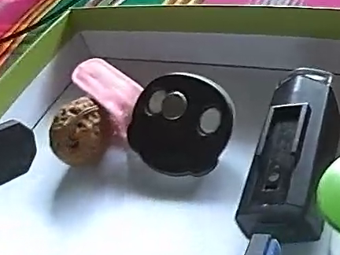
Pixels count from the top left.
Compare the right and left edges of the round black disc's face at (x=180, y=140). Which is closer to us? right
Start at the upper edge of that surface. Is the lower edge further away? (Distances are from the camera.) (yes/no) no
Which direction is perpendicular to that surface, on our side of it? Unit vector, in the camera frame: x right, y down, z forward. (-0.49, -0.25, -0.83)
